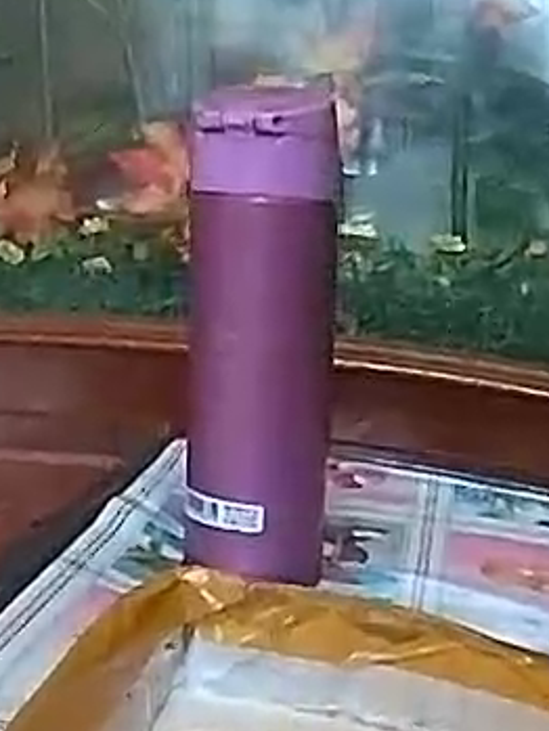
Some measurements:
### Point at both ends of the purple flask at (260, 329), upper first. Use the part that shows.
(255, 82) and (255, 579)

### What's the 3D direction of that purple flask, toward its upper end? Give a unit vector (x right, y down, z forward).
[0.04, -0.99, -0.15]

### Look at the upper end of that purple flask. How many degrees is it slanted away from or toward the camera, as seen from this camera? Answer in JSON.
{"direction": "toward", "degrees": 8}

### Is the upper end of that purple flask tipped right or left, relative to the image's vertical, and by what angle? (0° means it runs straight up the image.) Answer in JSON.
{"direction": "none", "degrees": 0}

